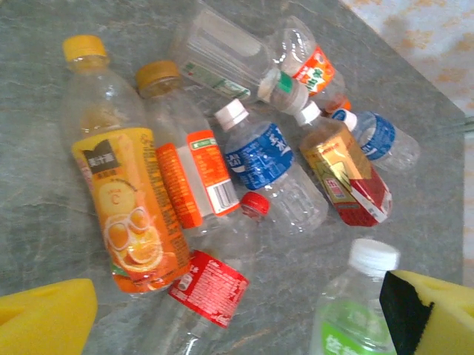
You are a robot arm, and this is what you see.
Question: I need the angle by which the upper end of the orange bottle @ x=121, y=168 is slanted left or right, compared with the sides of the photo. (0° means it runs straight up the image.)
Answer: 19° left

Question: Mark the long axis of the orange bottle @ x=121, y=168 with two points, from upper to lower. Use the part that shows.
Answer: x=76, y=35 and x=161, y=286

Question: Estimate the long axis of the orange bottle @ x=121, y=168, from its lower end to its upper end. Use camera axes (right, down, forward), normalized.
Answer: [-0.32, -0.95, -0.02]

